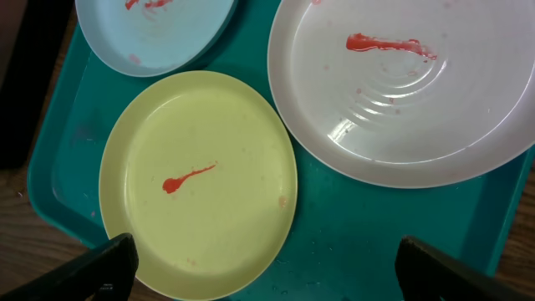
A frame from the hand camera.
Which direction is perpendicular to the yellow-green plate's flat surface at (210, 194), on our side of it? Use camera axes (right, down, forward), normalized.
[-0.30, -0.08, -0.95]
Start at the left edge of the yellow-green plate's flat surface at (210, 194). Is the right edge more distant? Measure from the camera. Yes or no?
no
